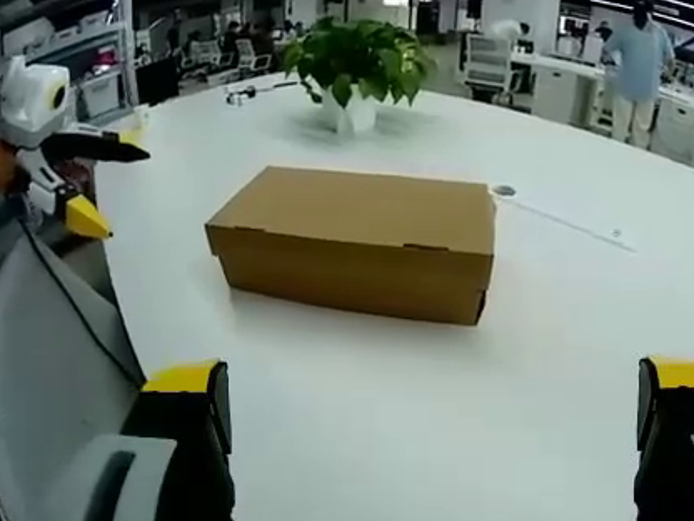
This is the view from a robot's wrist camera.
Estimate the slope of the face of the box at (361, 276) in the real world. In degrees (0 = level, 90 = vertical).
88°
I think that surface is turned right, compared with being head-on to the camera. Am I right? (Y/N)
N
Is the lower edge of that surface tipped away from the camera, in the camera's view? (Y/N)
Y
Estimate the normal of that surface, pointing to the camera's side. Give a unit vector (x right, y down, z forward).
[-0.28, 0.64, -0.72]
